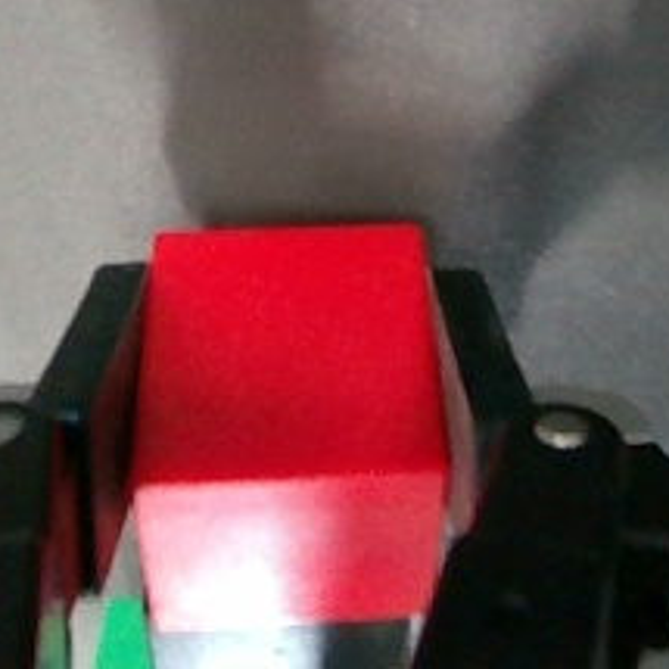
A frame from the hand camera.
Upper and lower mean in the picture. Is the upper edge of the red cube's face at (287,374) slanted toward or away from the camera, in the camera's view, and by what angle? away by 33 degrees
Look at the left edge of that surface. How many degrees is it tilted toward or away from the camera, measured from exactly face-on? 0 degrees
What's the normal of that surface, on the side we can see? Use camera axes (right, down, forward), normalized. [0.03, -0.57, -0.82]
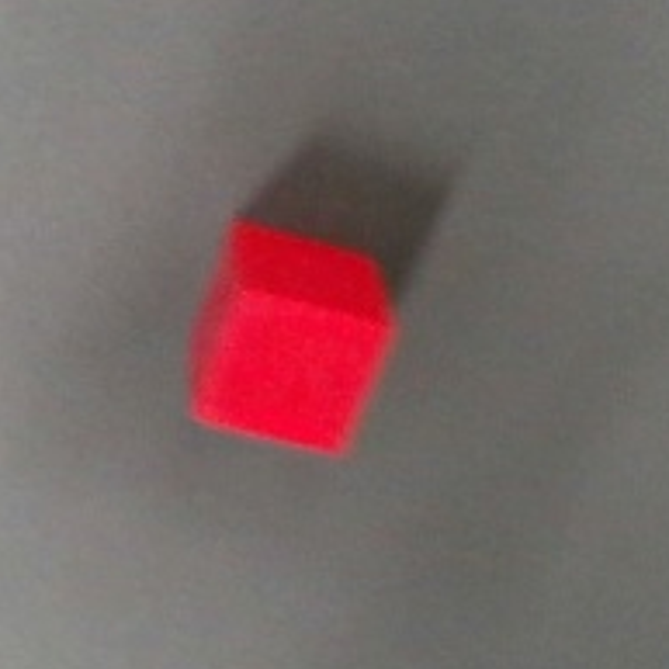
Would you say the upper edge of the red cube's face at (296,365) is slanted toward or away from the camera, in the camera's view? toward
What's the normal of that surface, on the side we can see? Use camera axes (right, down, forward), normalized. [0.10, 0.50, -0.86]
